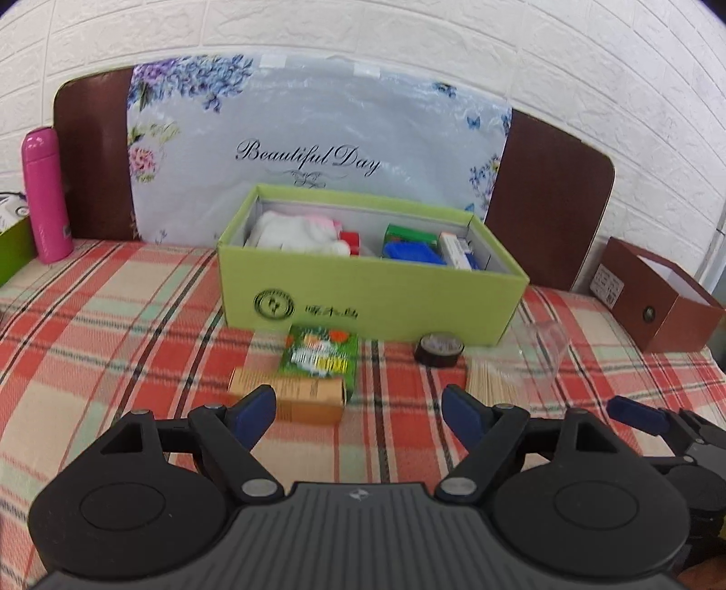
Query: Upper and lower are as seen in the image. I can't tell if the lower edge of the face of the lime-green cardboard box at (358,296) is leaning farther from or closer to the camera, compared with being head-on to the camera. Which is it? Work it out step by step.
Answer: Normal (right, down, forward): (0.07, 0.61, -0.79)
Result: farther from the camera
